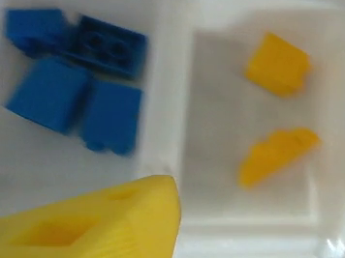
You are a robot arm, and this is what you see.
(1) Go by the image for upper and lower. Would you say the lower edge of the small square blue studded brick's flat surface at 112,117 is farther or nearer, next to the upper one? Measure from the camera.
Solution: nearer
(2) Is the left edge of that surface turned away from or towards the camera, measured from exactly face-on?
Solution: away from the camera
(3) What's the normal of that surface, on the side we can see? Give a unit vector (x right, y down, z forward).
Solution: x=-0.08, y=-0.19, z=-0.98
